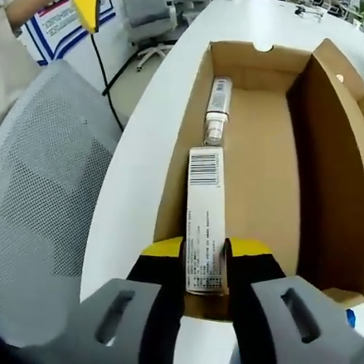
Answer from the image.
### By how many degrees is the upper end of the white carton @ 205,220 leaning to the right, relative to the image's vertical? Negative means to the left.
0

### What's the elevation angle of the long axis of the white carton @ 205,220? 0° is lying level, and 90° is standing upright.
4 degrees

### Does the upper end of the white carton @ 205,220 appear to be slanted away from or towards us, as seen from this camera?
away from us

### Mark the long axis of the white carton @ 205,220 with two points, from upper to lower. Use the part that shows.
205,146 and 205,293

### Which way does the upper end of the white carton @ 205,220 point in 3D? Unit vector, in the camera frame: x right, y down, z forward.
(0.07, -0.90, 0.42)

